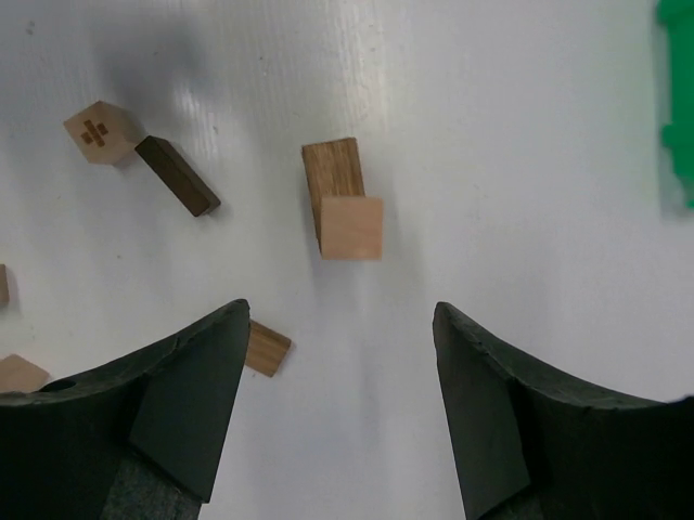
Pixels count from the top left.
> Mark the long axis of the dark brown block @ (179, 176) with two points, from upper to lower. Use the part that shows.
(146, 138) and (209, 212)
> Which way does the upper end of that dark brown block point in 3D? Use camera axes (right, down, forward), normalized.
x=-0.62, y=-0.77, z=-0.17
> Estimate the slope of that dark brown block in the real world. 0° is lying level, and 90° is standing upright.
0 degrees.
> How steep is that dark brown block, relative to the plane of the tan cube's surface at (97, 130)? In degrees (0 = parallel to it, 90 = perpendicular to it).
0 degrees.
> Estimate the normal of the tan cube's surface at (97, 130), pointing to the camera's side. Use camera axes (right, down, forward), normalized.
x=0.03, y=0.18, z=-0.98
